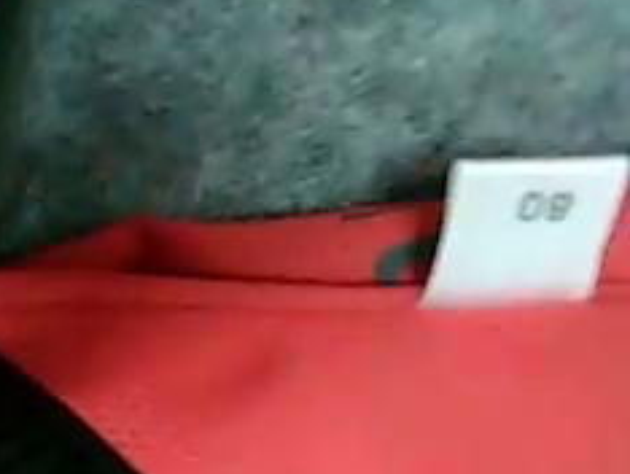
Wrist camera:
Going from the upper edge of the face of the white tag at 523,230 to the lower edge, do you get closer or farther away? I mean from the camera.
farther away
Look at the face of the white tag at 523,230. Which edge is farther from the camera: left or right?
right
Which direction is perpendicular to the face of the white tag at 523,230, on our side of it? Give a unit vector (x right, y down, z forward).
[0.30, 0.44, -0.85]
